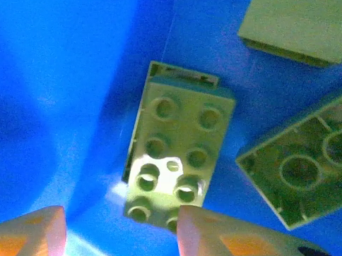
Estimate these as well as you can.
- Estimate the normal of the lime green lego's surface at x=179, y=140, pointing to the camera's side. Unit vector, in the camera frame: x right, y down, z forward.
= x=-0.12, y=0.23, z=-0.97
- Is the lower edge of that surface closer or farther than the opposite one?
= Farther
